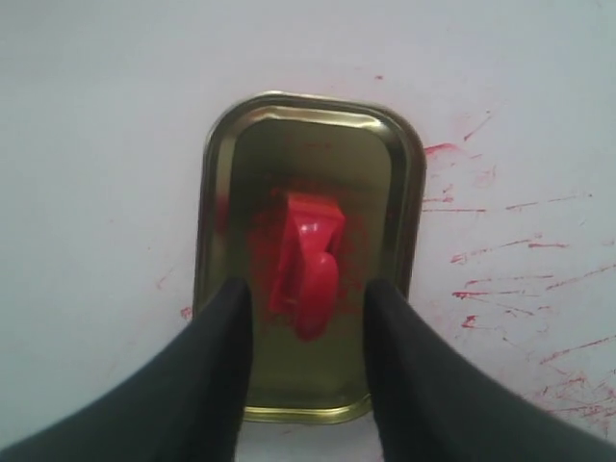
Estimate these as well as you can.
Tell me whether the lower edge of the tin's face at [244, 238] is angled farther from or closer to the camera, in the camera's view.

farther

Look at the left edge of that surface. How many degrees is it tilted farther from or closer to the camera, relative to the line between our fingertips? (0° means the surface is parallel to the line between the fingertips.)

4 deg closer

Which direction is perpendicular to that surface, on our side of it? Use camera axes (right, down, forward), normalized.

(0.08, 0.22, -0.97)

